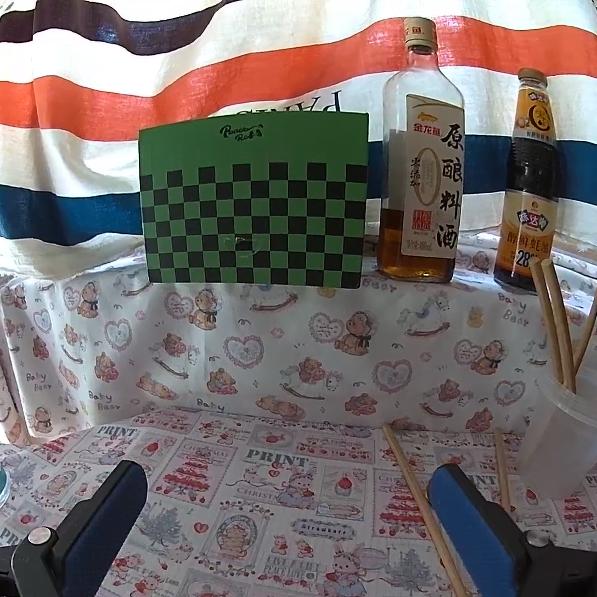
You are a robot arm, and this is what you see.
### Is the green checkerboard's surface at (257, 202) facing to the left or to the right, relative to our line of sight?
To the left.

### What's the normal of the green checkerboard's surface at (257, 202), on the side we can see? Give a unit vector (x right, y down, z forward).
(-0.11, 0.34, -0.93)

